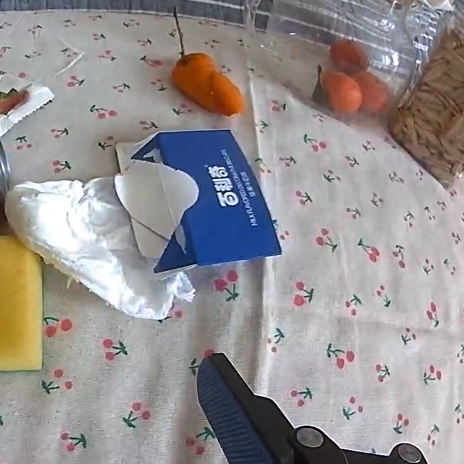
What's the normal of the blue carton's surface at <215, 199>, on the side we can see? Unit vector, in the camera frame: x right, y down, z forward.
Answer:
(0.24, -0.54, -0.80)
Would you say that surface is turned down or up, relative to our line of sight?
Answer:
up
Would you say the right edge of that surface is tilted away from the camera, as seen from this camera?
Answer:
yes
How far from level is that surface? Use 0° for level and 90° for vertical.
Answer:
3°
